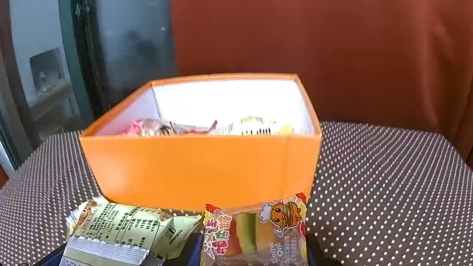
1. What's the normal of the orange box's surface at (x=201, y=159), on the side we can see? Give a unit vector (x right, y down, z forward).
x=-0.10, y=0.51, z=-0.85
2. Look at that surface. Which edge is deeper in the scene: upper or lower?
The lower edge
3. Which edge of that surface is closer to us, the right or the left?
The right edge
